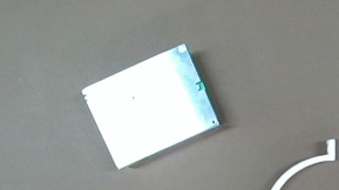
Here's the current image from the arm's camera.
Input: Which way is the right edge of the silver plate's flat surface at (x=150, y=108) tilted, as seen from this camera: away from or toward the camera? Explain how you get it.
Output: Normal (right, down, forward): [-0.19, -0.09, -0.98]
Result: Toward.
